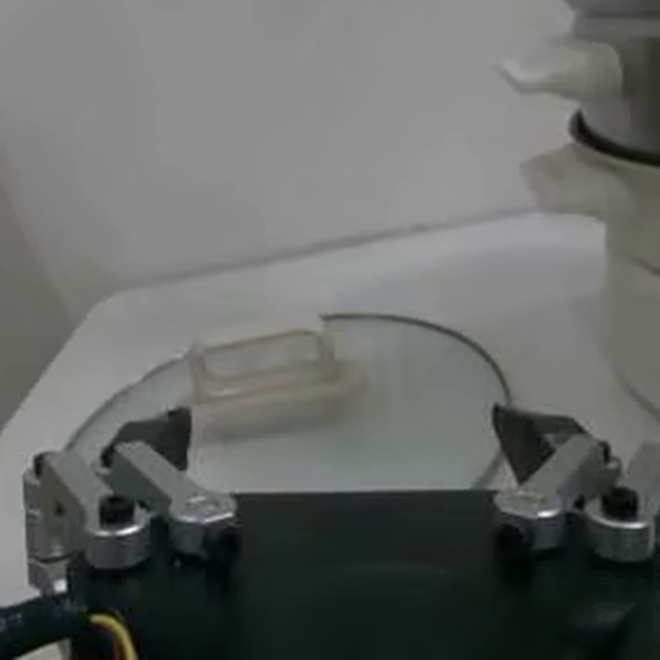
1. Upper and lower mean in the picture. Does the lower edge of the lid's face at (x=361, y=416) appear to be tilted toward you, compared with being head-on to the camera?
Yes
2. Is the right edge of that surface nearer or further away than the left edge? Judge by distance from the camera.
Nearer
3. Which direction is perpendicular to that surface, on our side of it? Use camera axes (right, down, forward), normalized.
x=-0.19, y=-0.88, z=-0.44
